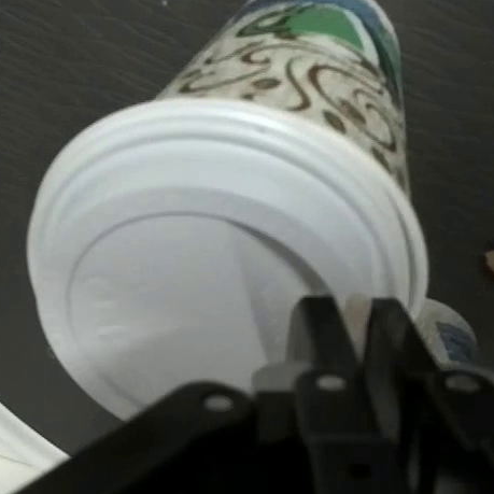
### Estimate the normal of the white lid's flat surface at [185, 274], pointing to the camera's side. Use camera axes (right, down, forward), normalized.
(-0.11, 0.48, -0.87)

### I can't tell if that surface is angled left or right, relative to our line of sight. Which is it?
left

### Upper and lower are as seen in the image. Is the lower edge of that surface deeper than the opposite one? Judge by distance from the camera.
yep

